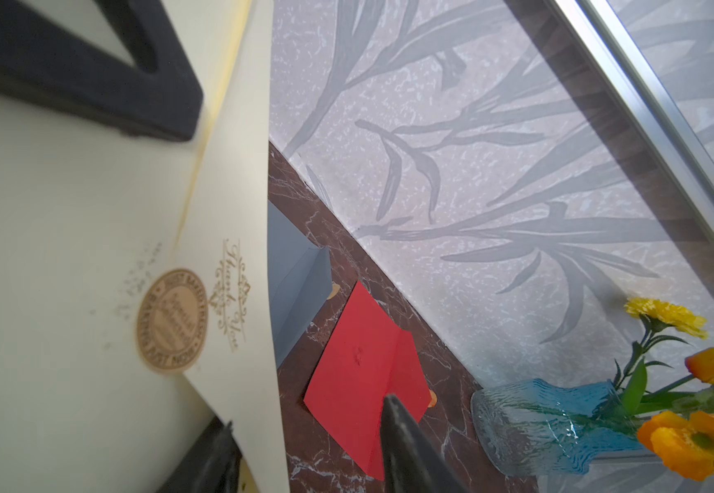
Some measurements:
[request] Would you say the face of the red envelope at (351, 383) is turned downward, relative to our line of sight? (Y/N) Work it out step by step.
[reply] Normal (right, down, forward): [0.71, -0.49, -0.50]
Result: N
